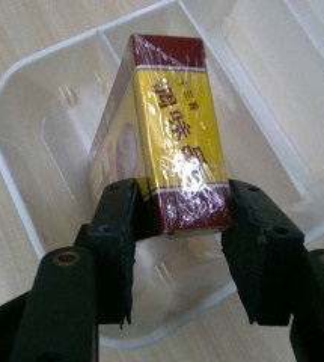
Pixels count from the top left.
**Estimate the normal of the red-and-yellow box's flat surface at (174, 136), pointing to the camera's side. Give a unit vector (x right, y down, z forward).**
x=0.21, y=-0.18, z=-0.96

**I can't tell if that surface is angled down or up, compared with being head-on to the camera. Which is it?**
Up

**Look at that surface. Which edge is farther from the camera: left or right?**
The right edge

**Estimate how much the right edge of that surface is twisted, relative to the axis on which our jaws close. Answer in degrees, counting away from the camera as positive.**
9

